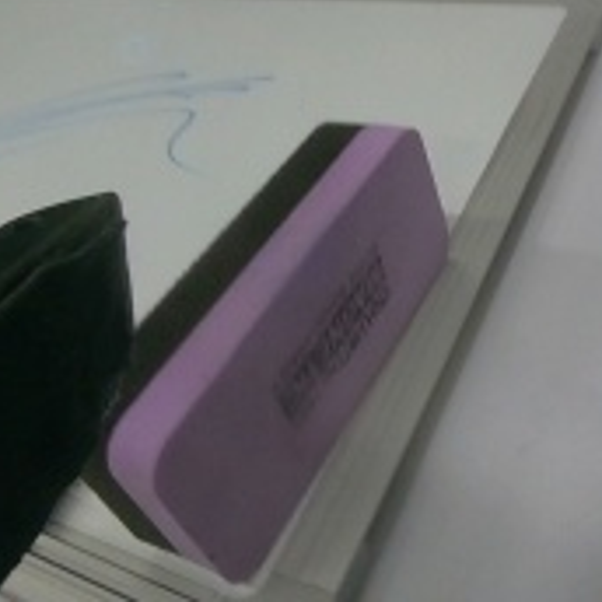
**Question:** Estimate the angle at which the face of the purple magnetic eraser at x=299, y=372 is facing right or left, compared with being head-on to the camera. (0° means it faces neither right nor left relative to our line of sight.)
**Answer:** 53 degrees right

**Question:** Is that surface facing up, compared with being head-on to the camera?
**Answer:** Nope

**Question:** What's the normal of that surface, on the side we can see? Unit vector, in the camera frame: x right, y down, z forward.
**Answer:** (0.78, 0.17, -0.61)

